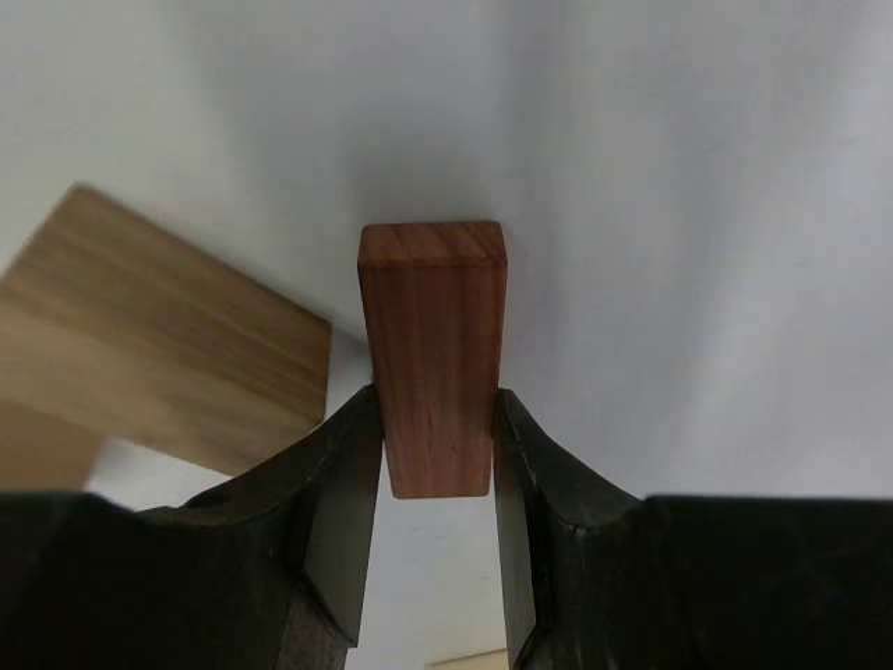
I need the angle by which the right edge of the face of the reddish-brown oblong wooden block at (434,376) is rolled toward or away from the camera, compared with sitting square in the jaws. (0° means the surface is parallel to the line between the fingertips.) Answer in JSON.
{"direction": "none", "degrees": 0}
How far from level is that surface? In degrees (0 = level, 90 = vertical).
7 degrees.
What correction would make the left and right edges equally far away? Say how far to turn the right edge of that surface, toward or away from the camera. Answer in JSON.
{"turn": "away", "degrees": 3}
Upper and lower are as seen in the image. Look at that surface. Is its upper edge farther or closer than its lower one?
Closer.
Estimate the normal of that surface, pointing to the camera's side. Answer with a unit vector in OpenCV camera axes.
[-0.02, 0.70, -0.72]
